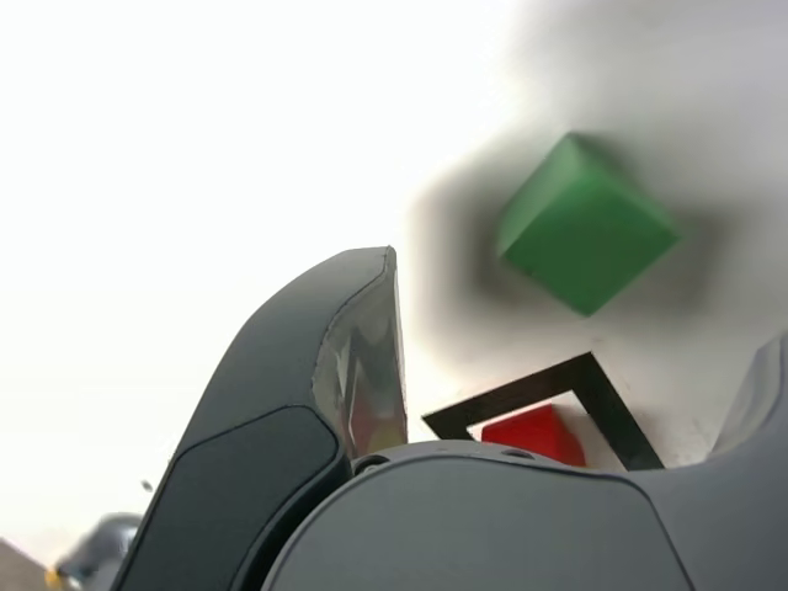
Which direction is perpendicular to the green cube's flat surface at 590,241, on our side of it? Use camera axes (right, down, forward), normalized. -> (-0.18, 0.55, -0.82)
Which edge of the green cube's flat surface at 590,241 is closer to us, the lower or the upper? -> Upper
